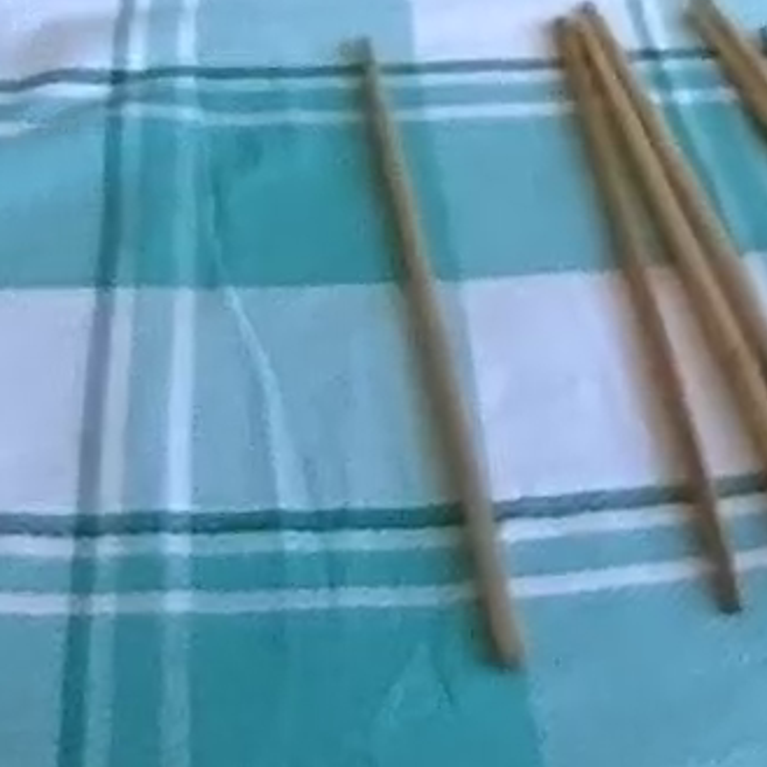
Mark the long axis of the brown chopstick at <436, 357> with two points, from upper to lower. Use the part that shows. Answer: <359, 42> and <511, 669>
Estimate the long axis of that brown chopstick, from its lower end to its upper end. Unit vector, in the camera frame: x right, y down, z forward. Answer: (-0.15, -0.76, 0.63)
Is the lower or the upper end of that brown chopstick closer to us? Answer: lower
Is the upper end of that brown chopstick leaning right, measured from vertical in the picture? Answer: no
